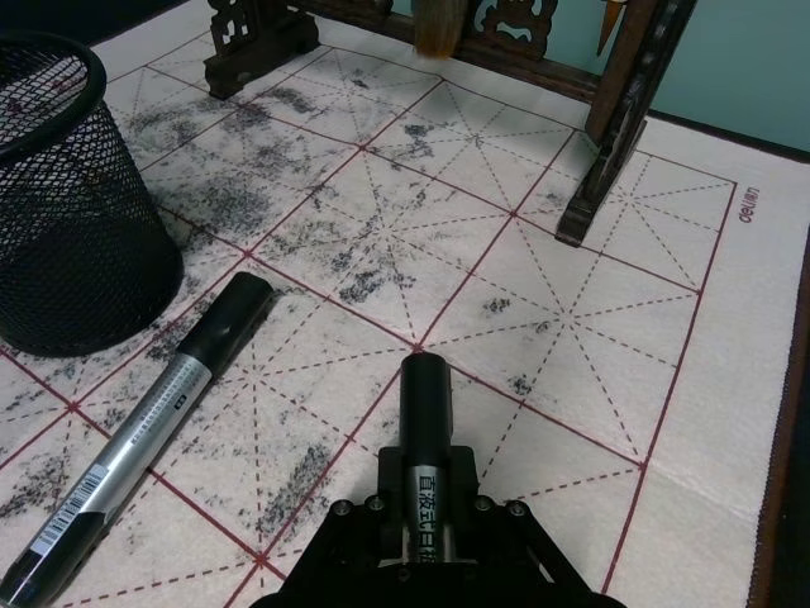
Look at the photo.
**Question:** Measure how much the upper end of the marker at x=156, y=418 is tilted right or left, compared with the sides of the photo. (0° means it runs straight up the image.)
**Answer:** right by 38°

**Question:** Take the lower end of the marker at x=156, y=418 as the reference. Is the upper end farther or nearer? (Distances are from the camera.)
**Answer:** farther

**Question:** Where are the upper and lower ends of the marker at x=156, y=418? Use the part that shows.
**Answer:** x=262, y=279 and x=10, y=607

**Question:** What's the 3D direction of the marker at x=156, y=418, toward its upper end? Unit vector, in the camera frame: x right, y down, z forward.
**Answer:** [0.39, -0.74, 0.55]

